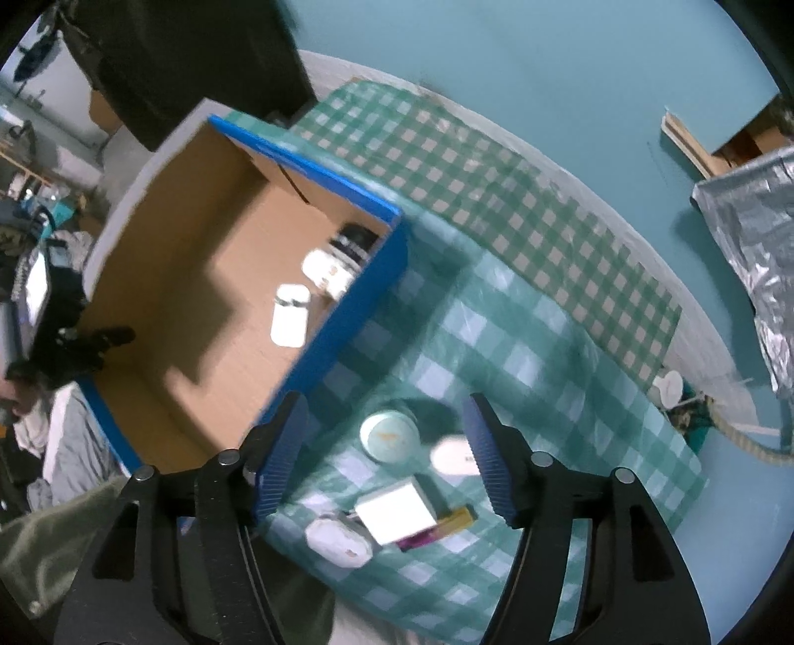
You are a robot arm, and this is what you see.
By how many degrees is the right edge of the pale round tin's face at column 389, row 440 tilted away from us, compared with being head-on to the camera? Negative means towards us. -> -5
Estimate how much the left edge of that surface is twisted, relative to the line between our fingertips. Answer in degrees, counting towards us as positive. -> -5
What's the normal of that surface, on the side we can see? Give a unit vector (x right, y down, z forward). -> [-0.05, -0.15, -0.99]
